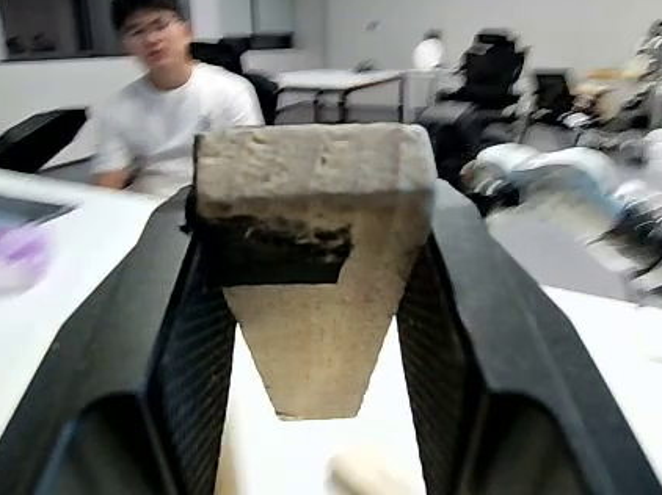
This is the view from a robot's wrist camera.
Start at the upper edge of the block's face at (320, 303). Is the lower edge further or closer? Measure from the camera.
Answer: further
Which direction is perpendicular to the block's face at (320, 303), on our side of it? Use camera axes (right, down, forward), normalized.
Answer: x=0.07, y=0.85, z=-0.53
